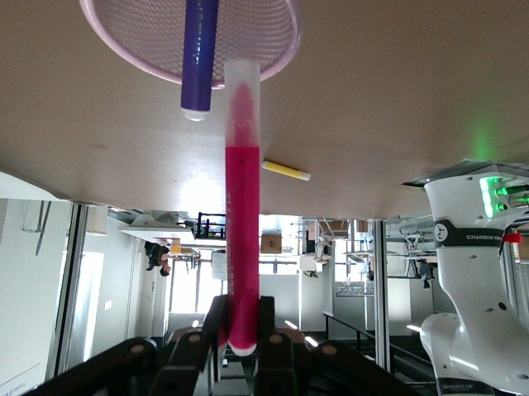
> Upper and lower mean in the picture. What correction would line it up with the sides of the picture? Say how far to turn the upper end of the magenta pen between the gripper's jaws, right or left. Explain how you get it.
Ends: upper (243, 59); lower (242, 355)
Result: 0°
